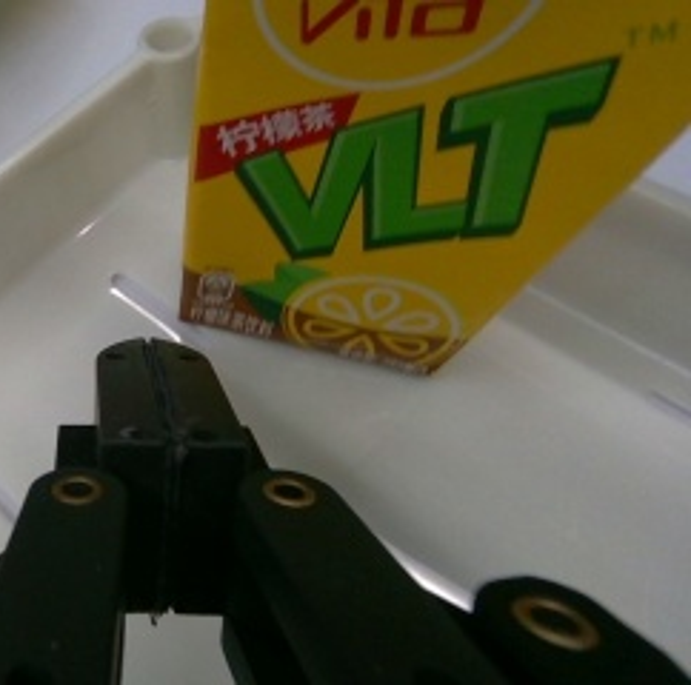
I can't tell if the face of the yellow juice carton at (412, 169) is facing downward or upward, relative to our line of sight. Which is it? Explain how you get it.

Normal (right, down, forward): x=-0.10, y=0.84, z=-0.54
Result: down

